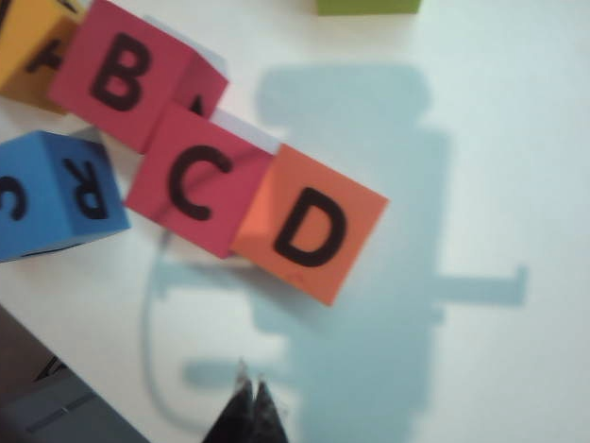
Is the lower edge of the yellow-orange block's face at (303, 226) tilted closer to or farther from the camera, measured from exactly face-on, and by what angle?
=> 4° farther
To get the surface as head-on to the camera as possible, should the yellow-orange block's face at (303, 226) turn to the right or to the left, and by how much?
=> Turn it 7° right
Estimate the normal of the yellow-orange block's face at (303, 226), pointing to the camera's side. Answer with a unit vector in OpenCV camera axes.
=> (-0.14, 0.06, -0.99)
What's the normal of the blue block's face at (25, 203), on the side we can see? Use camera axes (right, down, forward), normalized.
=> (-0.14, 0.04, -0.99)
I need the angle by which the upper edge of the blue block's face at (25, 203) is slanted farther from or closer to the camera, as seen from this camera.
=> 0°
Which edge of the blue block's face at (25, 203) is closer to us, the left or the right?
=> Right
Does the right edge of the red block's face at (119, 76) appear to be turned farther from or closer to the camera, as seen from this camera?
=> Closer
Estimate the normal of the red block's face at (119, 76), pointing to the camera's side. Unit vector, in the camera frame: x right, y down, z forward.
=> (-0.13, 0.05, -0.99)
